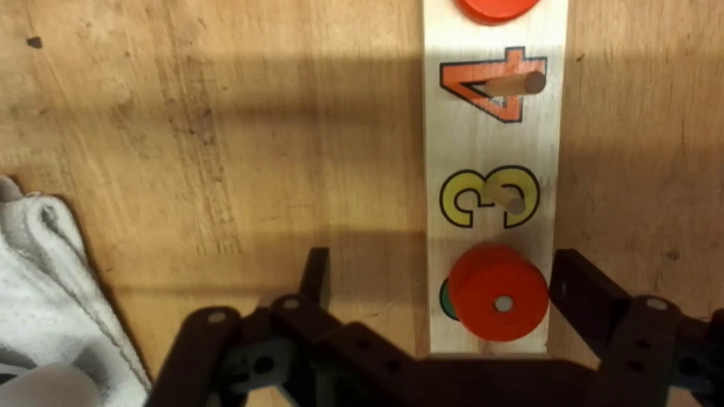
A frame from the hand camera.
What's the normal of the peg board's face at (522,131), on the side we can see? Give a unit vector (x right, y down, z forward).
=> x=-0.08, y=0.26, z=-0.96
